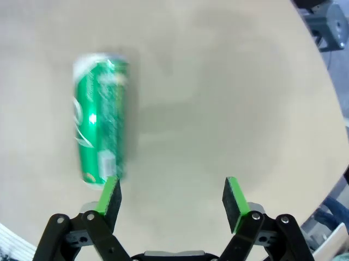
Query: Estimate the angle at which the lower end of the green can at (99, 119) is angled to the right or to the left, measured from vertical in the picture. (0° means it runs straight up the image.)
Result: 0°
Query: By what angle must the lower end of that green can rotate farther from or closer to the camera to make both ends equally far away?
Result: Turn it 15° closer to the camera
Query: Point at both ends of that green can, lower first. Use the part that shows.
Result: (102, 186) and (102, 53)
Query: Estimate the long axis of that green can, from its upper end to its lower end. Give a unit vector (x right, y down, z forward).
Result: x=-0.09, y=0.96, z=0.27
